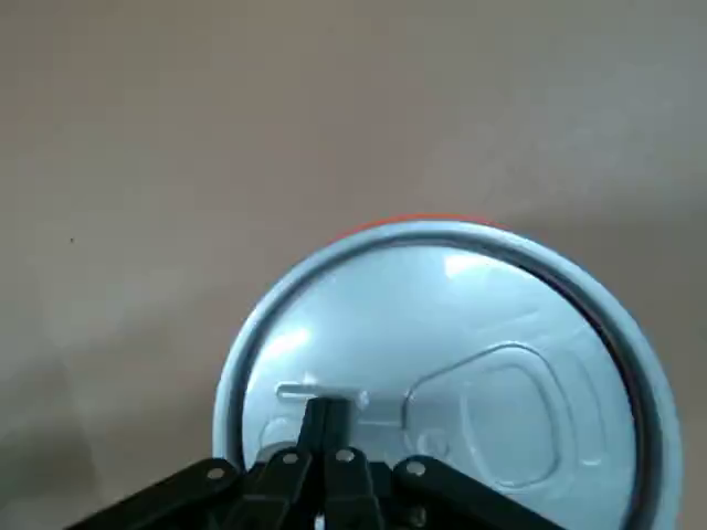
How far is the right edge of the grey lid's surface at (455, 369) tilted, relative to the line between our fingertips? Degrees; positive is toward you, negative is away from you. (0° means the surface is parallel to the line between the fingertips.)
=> 7
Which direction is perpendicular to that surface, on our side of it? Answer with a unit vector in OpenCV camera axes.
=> [-0.12, -0.04, -0.99]
